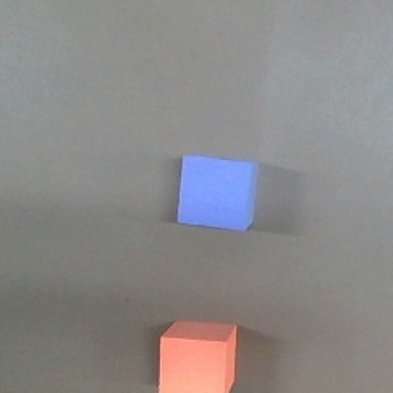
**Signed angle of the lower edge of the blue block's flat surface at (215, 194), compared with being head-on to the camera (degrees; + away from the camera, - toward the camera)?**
7

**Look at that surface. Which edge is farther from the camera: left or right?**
left

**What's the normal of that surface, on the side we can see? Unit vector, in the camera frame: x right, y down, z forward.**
(-0.22, 0.11, -0.97)

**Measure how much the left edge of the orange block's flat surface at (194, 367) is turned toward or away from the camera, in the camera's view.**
away by 12°

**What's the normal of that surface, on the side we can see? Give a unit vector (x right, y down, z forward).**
(-0.20, 0.07, -0.98)

